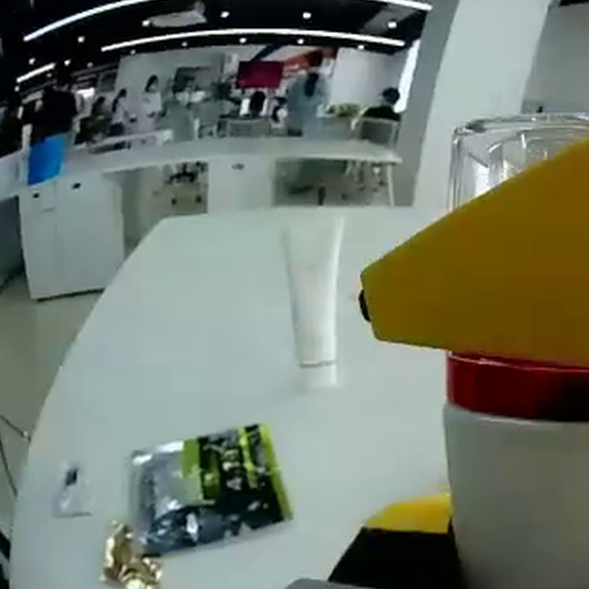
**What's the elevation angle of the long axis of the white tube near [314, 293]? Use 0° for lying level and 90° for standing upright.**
87 deg

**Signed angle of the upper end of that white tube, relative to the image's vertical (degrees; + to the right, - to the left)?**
-1

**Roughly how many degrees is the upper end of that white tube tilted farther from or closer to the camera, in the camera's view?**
24 deg closer to the camera

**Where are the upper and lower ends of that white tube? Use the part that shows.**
[314, 217] and [318, 368]

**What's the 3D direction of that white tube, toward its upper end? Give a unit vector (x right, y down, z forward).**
(-0.05, -0.92, -0.39)

